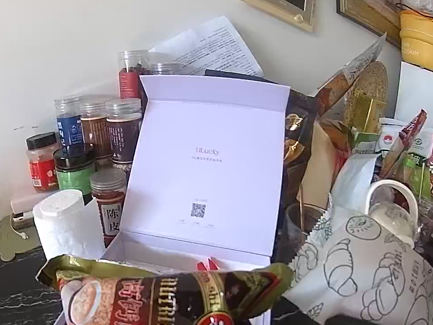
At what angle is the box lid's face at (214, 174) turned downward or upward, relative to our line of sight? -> 18 deg up.
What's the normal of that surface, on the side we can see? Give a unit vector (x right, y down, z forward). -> (-0.05, -0.35, -0.94)
